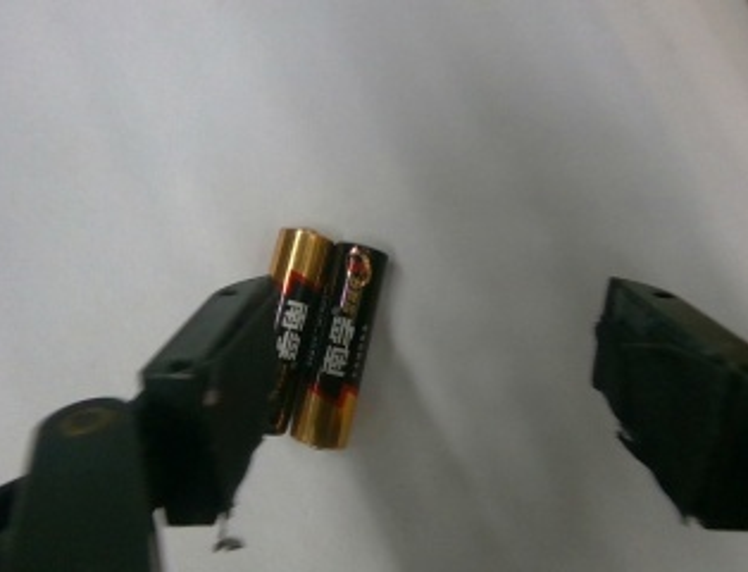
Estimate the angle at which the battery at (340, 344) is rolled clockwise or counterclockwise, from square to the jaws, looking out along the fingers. clockwise by 12°
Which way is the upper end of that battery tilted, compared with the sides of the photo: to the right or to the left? to the right
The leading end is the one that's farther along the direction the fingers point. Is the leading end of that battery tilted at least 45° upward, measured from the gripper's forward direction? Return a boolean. true
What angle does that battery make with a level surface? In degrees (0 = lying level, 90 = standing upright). 1°
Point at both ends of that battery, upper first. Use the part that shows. (361, 245) and (318, 447)
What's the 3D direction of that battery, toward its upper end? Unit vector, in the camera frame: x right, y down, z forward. (0.21, -0.98, 0.09)
